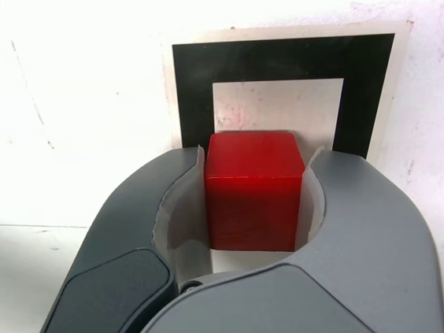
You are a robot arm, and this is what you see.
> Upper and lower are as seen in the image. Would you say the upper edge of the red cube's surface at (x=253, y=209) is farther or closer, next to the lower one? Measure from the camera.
Closer.
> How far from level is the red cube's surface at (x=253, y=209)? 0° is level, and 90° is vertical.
5°.
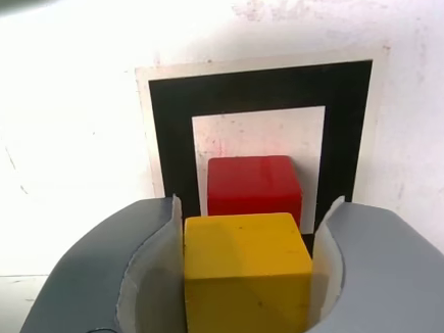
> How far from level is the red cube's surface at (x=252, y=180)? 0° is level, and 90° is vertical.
87°.
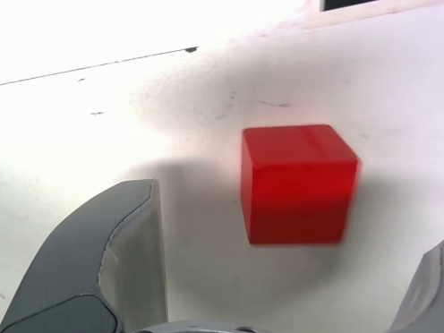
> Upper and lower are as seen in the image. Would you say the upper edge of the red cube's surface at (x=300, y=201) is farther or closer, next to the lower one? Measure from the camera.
Closer.
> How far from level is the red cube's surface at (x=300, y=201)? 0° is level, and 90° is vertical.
2°.
